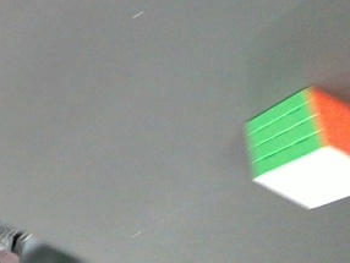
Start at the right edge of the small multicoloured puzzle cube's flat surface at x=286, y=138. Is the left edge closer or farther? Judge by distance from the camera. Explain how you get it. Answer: Normal (right, down, forward): (-0.76, -0.38, -0.53)
Result: farther
